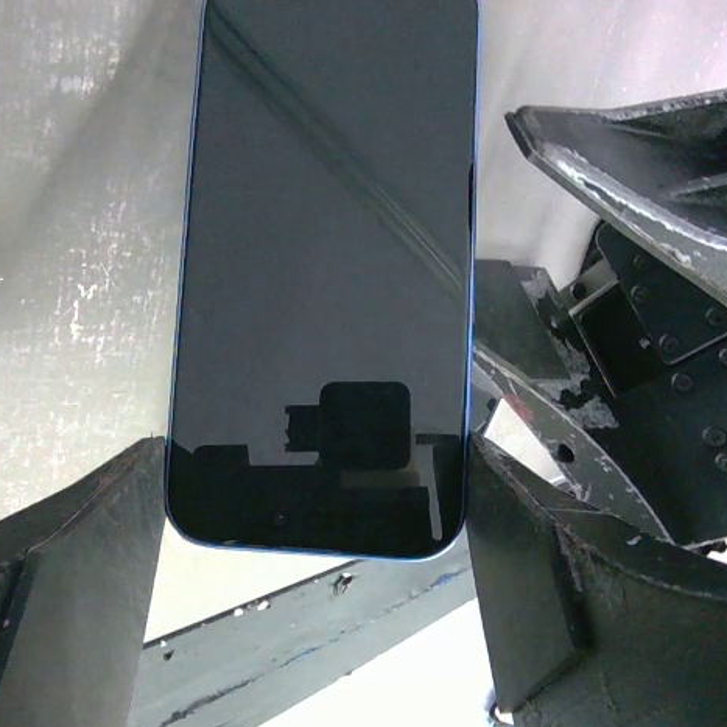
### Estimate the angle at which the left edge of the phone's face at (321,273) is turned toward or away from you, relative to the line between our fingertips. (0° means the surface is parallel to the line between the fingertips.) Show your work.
Normal (right, down, forward): [0.09, -0.05, -0.99]
Line between the fingertips: [1.00, 0.00, 0.07]
Result: toward me by 1 deg

